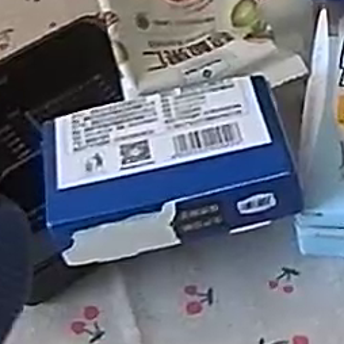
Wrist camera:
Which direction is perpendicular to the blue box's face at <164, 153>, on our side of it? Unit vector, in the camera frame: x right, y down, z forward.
x=-0.19, y=-0.67, z=-0.71
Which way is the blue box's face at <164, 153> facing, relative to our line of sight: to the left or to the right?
To the left
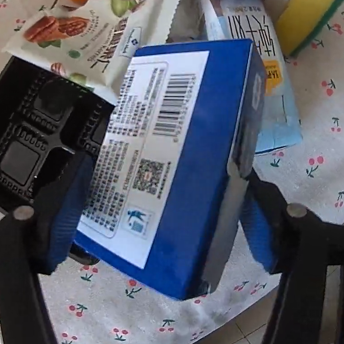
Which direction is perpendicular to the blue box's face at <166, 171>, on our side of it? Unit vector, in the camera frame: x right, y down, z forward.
x=-0.47, y=-0.22, z=-0.86
